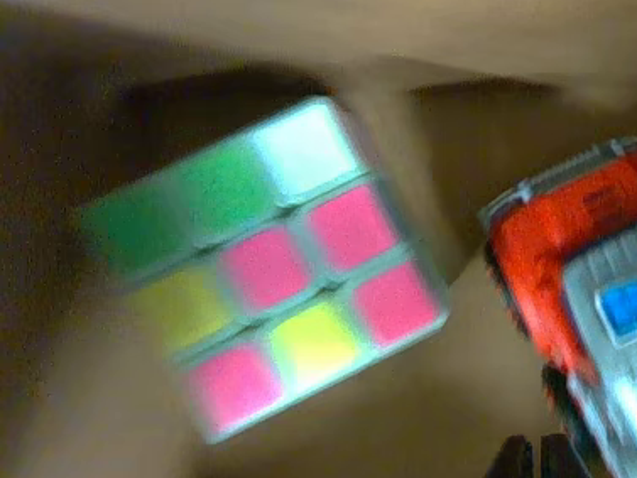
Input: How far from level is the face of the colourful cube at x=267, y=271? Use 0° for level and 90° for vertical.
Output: 2°
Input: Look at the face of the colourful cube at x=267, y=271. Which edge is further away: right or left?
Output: left
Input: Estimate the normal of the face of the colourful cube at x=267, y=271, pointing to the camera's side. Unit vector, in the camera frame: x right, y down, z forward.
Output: [-0.20, 0.04, -0.98]
